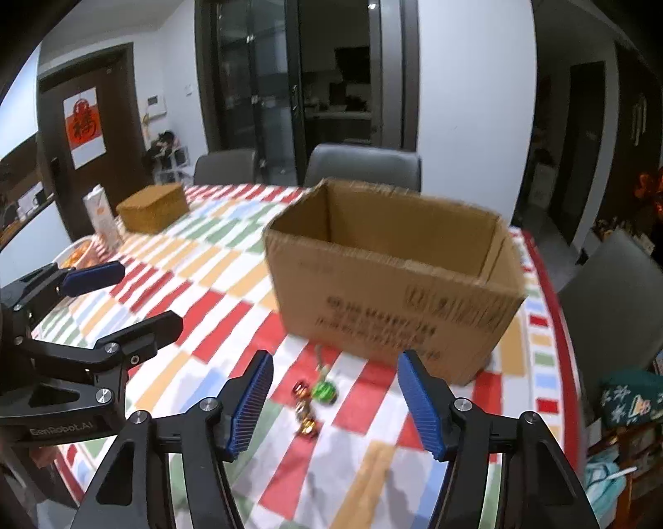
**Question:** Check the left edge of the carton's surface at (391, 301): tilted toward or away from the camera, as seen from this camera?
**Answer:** Away

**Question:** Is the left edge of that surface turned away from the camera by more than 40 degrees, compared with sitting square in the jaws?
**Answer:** Nope

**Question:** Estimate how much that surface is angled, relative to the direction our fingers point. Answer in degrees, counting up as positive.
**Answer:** -30

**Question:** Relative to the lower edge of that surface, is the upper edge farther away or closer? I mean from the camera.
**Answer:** Closer

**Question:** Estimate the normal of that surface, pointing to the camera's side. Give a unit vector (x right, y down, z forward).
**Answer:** [-0.42, 0.58, -0.70]

